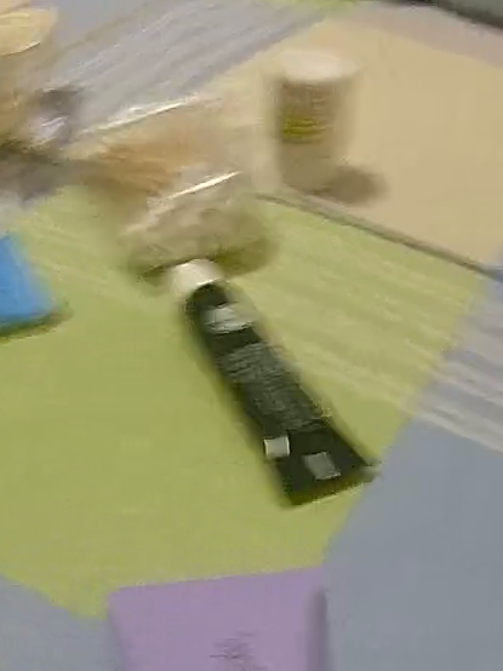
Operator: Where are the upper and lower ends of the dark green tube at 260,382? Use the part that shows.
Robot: 183,267 and 335,499
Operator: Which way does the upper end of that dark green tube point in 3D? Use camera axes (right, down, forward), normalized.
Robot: x=-0.46, y=-0.68, z=0.57
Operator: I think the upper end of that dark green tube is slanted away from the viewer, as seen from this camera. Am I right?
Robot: Yes.
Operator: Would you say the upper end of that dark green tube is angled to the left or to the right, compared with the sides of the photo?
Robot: Left.
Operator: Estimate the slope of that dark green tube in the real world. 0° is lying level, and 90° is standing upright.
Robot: 6°.
